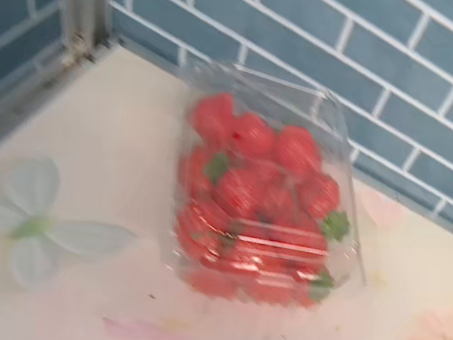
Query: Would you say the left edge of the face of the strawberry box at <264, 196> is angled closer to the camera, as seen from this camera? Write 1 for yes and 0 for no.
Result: 1
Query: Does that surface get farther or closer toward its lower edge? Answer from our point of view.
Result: closer
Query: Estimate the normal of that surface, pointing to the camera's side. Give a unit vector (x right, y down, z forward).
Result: (0.28, -0.65, -0.70)
